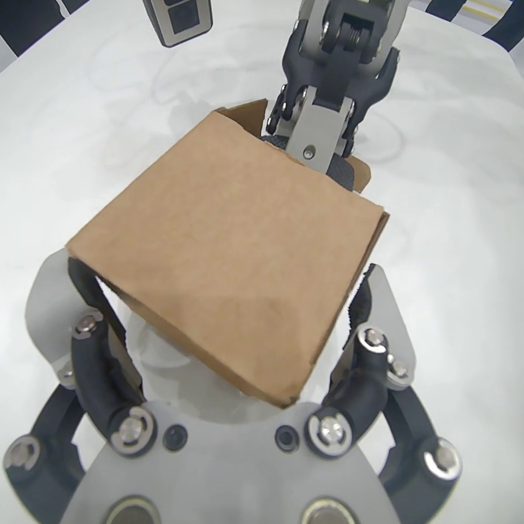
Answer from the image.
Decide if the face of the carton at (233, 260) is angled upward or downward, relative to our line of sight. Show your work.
Normal (right, down, forward): (0.18, -0.30, -0.94)
Result: up
